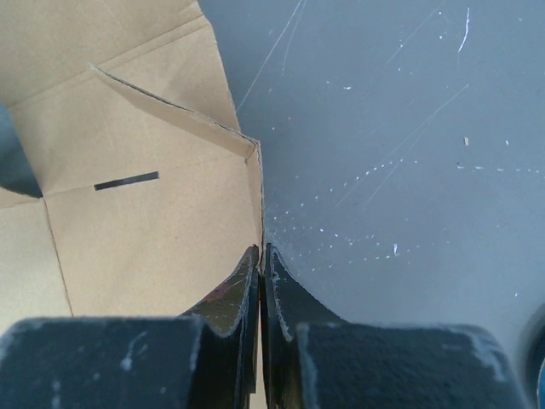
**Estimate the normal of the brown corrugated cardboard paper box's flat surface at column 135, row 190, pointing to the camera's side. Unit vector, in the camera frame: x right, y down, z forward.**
[-0.19, 0.11, -0.97]

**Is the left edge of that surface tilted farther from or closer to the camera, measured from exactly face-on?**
Farther.

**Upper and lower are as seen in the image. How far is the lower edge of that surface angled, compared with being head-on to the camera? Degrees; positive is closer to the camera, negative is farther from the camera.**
-5

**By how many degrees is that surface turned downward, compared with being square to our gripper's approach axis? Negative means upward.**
-43

